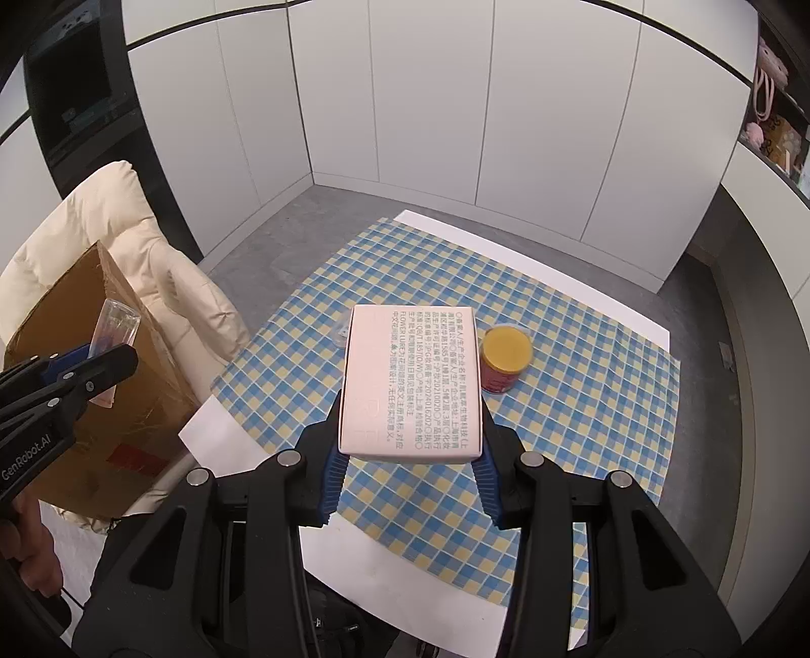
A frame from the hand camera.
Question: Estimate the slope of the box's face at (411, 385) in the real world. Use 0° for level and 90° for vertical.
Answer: 8 degrees.

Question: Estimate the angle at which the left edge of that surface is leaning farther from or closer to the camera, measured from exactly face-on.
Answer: 0 degrees.

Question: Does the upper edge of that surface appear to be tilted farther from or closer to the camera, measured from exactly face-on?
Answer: Farther.

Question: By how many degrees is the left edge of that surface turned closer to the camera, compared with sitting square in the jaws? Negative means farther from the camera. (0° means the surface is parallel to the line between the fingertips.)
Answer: -1

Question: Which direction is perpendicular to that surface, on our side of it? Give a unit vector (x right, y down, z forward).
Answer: (-0.01, -0.45, -0.90)

